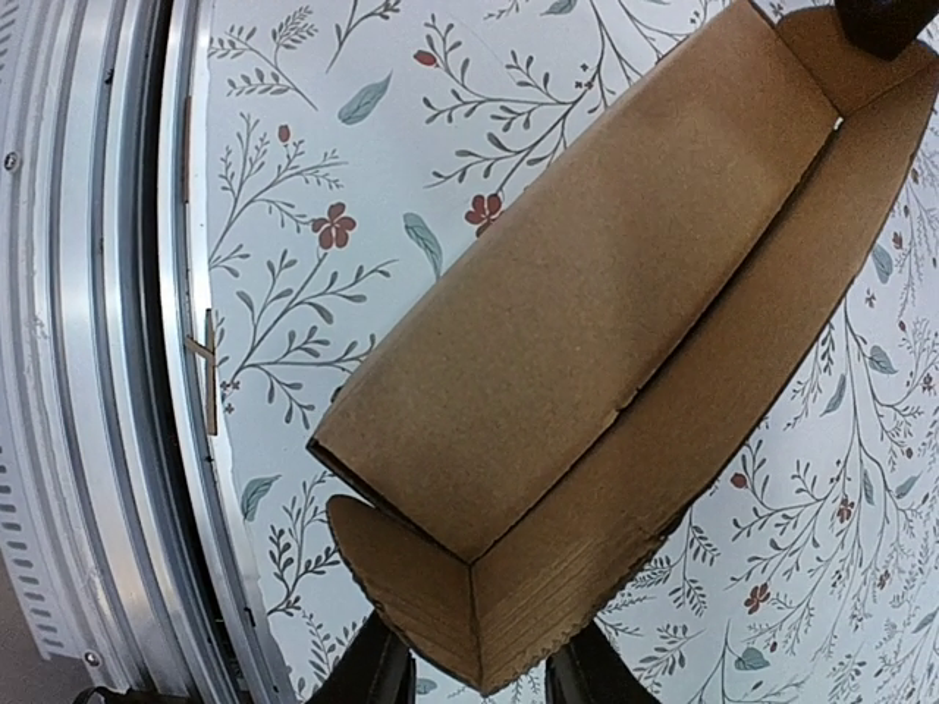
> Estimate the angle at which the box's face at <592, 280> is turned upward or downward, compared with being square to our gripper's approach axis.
23° up
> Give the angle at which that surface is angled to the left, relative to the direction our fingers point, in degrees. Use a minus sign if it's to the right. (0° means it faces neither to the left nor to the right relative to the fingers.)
-4
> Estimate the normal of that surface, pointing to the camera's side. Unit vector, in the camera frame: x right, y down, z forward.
x=0.05, y=0.04, z=-1.00
